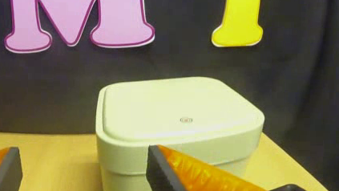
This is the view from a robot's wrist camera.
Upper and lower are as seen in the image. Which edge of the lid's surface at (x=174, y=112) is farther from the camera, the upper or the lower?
Upper.
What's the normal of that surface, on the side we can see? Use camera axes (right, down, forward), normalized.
(0.00, -0.92, -0.40)
